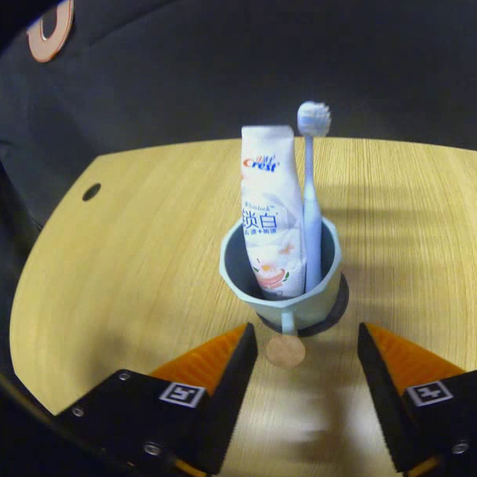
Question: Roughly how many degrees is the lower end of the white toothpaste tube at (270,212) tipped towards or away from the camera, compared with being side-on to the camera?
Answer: away from the camera by 14°

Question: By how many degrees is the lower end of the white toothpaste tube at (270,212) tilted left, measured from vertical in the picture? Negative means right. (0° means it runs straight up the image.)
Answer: -8

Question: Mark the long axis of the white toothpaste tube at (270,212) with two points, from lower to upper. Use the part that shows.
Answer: (284,299) and (259,125)

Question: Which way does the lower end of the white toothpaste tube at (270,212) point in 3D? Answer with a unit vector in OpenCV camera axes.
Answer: [0.17, 0.94, 0.30]

